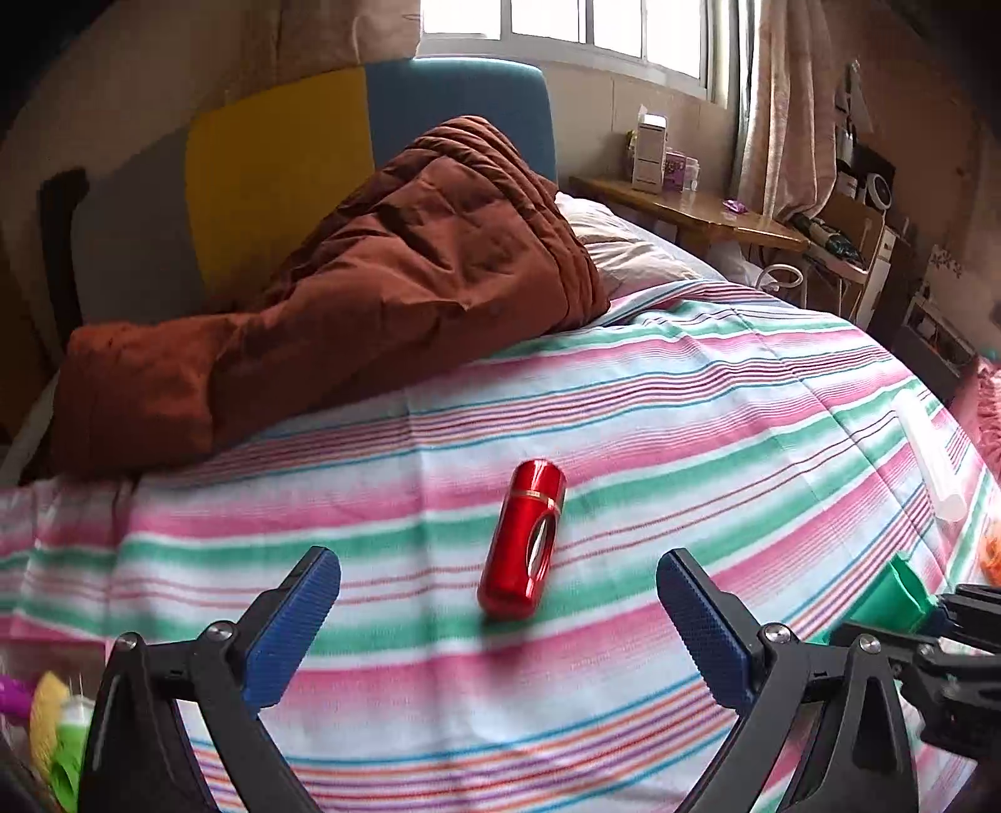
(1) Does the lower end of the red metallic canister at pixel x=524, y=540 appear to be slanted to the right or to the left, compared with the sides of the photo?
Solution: Left
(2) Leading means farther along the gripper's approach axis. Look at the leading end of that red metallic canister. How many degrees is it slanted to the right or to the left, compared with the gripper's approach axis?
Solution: 18 deg right
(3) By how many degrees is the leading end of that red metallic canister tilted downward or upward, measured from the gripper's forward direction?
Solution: 35 deg up
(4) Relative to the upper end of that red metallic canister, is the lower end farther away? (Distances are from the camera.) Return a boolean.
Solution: False
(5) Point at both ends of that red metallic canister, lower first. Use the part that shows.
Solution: x=502, y=620 and x=544, y=459
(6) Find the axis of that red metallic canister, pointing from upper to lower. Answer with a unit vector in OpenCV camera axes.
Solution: [-0.25, 0.69, -0.68]
